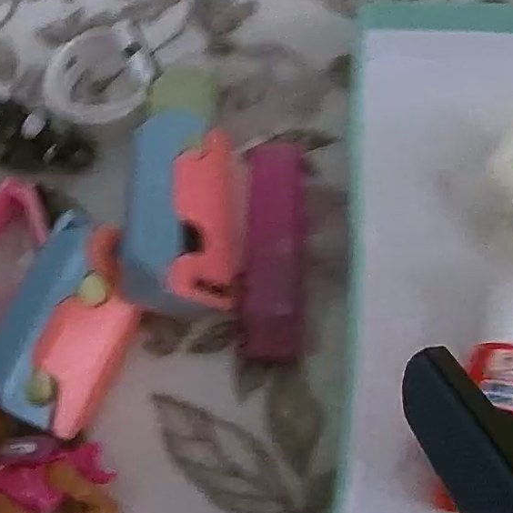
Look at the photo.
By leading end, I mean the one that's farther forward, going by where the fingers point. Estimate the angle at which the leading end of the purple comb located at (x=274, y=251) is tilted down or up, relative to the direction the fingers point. Up by 46°
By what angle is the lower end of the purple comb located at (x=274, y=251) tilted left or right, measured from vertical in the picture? Left by 1°
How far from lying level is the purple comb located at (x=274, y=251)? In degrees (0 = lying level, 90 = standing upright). 1°
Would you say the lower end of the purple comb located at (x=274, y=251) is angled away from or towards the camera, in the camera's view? Towards
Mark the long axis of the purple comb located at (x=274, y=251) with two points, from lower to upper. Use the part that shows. (x=272, y=361) and (x=274, y=140)
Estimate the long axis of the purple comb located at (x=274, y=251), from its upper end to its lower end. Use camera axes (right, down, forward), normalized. x=-0.02, y=0.93, z=-0.37
